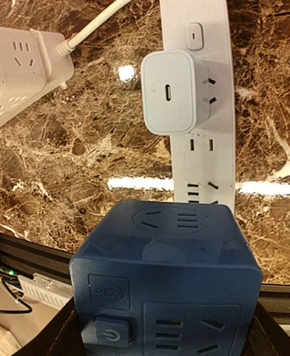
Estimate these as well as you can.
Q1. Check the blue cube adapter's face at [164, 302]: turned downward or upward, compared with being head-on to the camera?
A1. Downward

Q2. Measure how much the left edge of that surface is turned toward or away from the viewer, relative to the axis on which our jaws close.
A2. 4 degrees away from the viewer

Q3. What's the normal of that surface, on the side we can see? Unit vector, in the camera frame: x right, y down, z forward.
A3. (-0.14, 0.17, -0.97)

